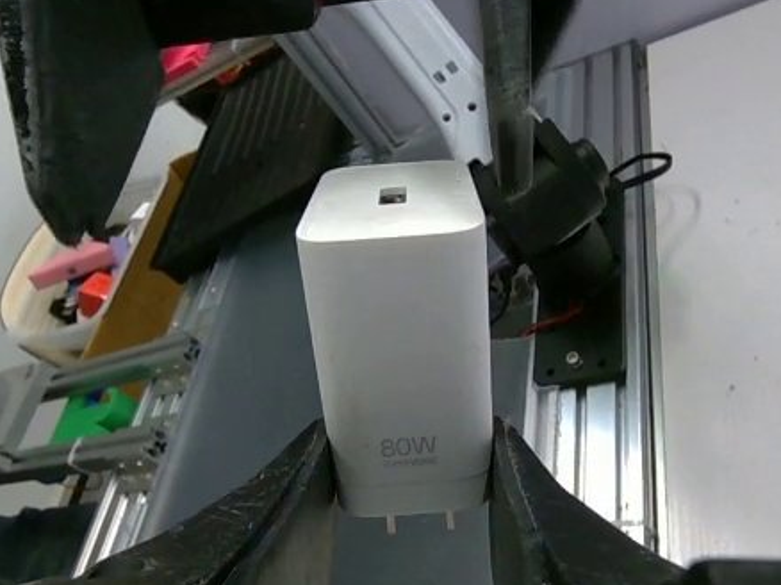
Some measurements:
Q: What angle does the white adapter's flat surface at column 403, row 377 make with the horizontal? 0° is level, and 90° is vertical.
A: 69 deg
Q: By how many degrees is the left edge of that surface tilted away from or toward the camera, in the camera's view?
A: 0 deg
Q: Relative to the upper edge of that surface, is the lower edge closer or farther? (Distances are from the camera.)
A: farther
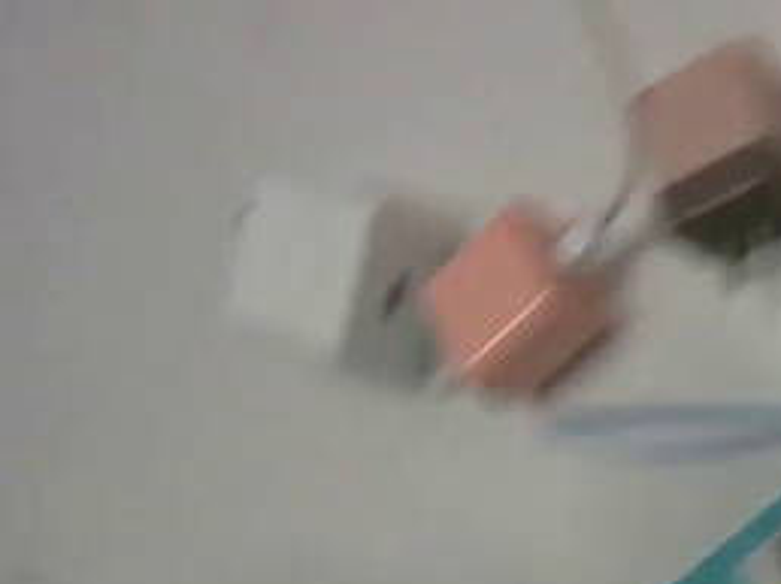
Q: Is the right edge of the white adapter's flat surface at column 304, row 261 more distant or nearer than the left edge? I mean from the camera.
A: nearer
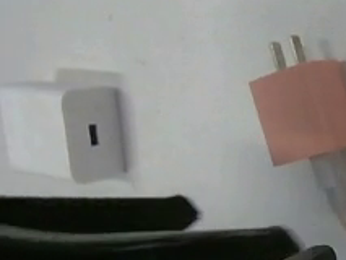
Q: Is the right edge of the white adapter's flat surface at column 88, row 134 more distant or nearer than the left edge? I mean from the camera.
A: more distant
